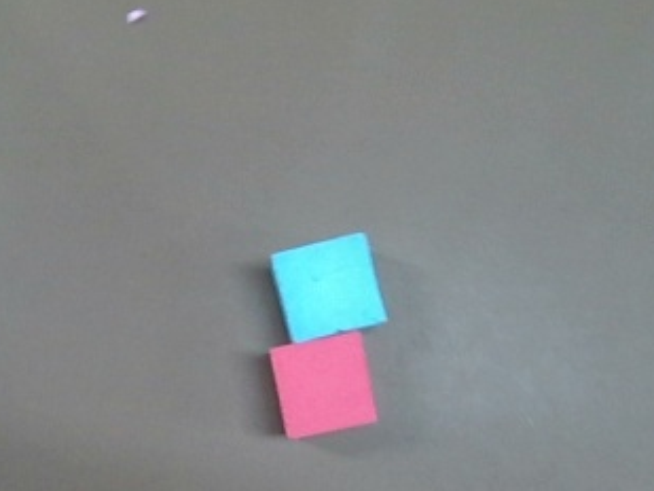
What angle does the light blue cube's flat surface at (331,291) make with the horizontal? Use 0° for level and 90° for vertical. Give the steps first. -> Normal (right, down, forward): [0.05, -0.16, -0.99]
Up: [0.04, -0.17, -0.99]
Result: 1°
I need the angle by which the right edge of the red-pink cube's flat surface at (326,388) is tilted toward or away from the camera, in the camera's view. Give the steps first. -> Normal (right, down, forward): [0.05, -0.16, -0.99]
Result: away by 3°
